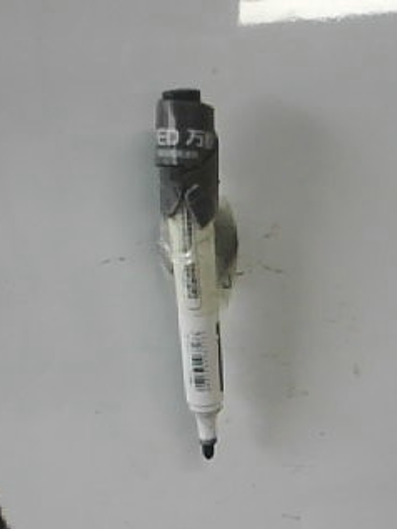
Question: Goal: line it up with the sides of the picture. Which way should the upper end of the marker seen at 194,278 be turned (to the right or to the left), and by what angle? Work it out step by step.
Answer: Ends: upper 180,89; lower 207,458
Result: Turn it 4 deg right

